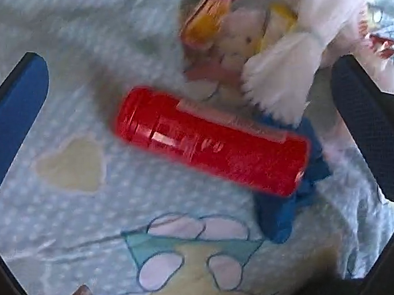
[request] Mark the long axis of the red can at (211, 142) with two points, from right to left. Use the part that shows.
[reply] (303, 173) and (122, 102)
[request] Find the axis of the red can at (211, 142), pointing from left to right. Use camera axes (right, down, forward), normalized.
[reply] (0.92, 0.39, -0.01)
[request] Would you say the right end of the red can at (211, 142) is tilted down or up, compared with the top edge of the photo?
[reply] Down.
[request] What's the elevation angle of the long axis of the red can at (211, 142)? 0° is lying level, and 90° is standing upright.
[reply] 19°.
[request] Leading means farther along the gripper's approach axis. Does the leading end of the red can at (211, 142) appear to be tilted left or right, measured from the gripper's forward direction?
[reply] Left.
